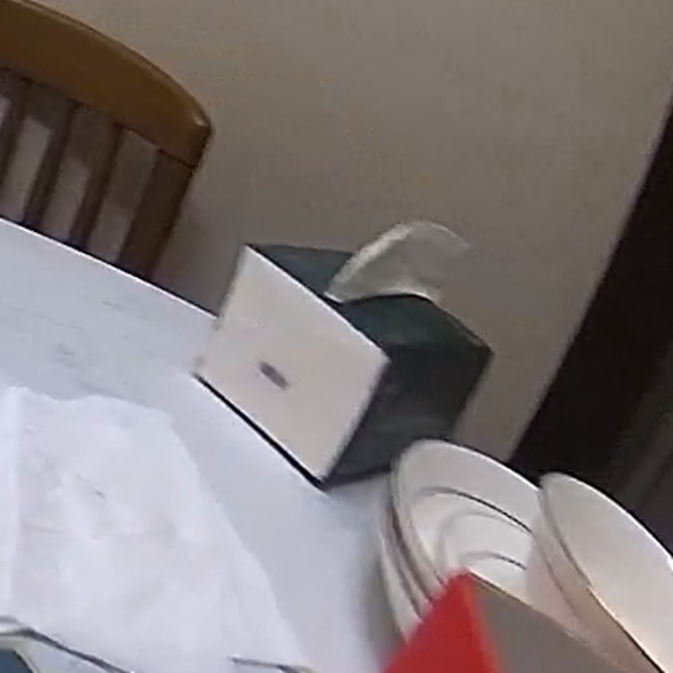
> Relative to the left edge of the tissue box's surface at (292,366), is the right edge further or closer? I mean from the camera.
closer
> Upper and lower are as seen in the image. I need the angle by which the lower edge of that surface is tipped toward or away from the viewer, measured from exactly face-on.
5 degrees away from the viewer
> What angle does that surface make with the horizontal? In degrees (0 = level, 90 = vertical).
89 degrees
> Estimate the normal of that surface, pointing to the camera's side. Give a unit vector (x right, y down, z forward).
(-0.47, 0.05, -0.88)
